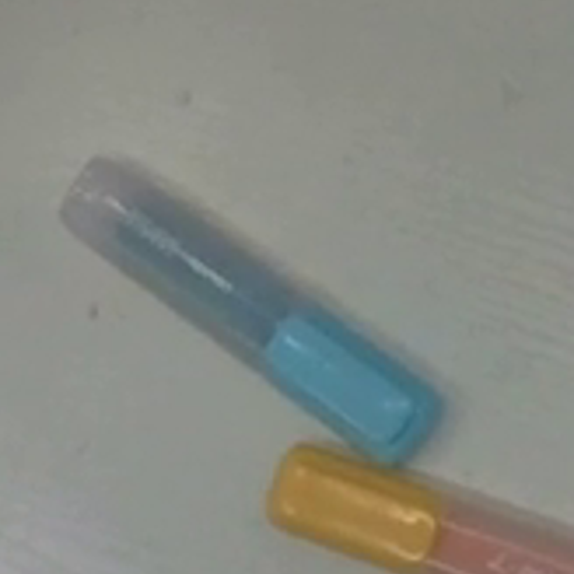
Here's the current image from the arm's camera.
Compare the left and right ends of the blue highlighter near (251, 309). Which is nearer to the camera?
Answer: right
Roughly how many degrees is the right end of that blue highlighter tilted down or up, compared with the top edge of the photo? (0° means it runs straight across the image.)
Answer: 37° down
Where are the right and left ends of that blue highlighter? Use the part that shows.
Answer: (424, 440) and (77, 177)
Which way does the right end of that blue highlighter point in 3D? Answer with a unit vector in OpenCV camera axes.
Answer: [0.72, 0.53, -0.44]
